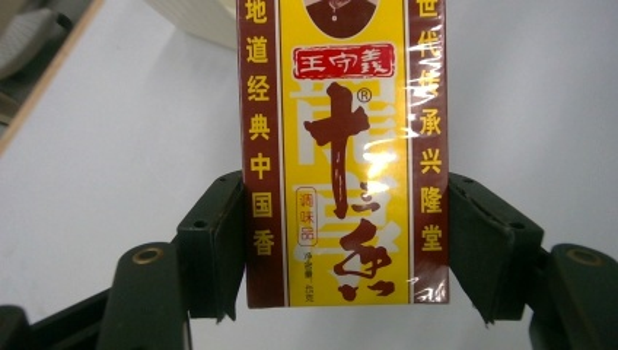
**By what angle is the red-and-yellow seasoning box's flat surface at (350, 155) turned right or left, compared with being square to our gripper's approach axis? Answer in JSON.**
{"direction": "left", "degrees": 2}

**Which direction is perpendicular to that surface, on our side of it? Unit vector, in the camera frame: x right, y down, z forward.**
[-0.04, 0.04, -1.00]

